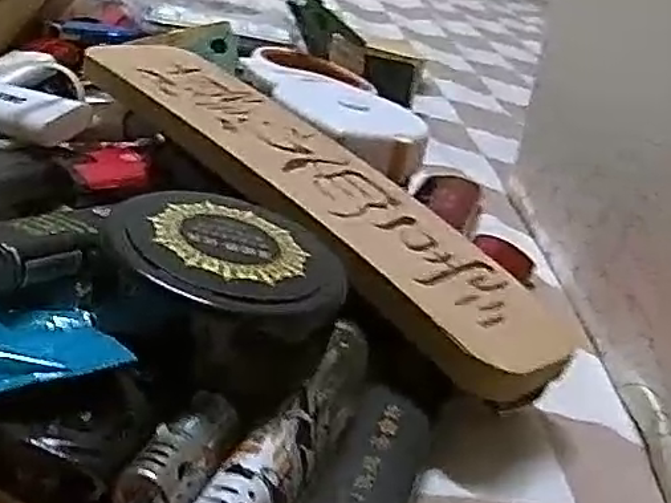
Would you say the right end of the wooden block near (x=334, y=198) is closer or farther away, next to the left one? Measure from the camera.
closer
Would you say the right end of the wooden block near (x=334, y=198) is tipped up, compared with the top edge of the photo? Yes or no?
no
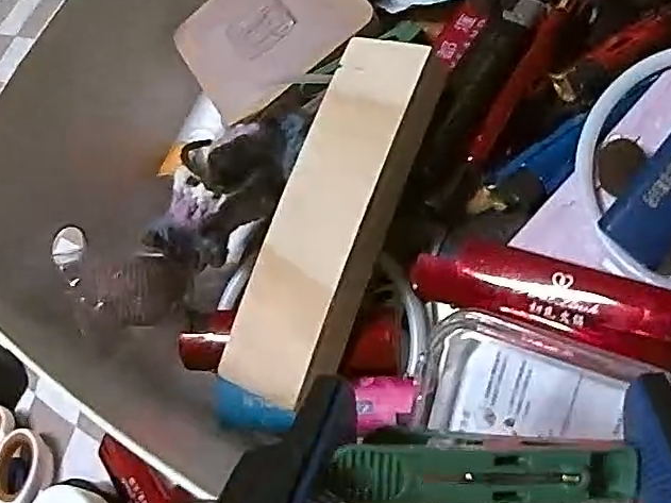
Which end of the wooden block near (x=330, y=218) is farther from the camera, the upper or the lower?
upper
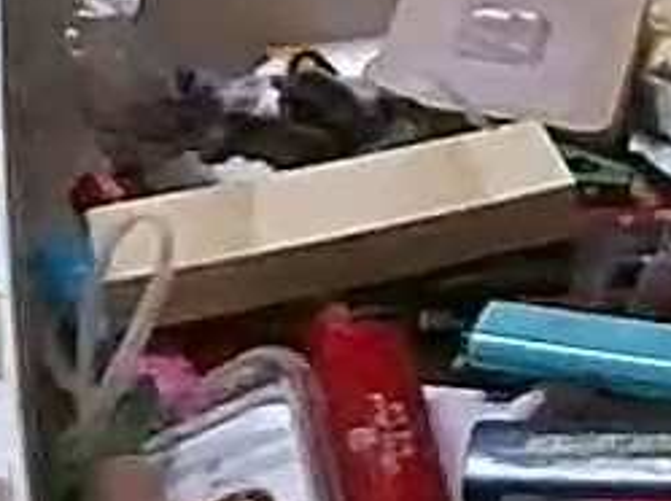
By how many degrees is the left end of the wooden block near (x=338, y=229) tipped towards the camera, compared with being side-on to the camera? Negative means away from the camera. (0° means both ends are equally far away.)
5
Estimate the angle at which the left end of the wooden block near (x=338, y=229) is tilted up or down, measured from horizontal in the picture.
down by 13°
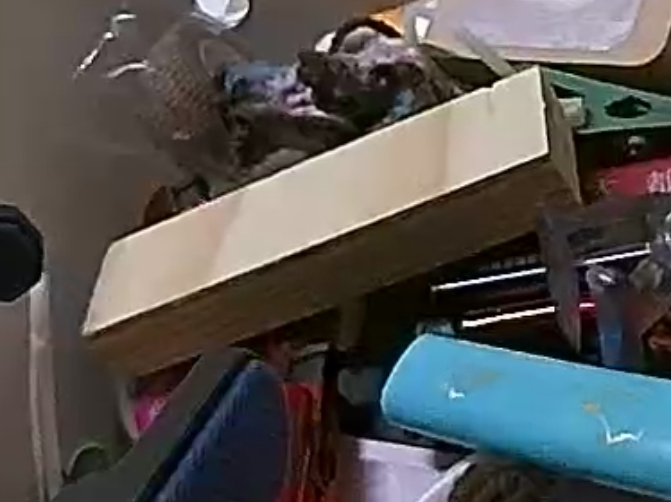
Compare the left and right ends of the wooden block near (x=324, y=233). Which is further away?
left
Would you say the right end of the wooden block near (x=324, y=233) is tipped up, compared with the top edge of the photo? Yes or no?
yes
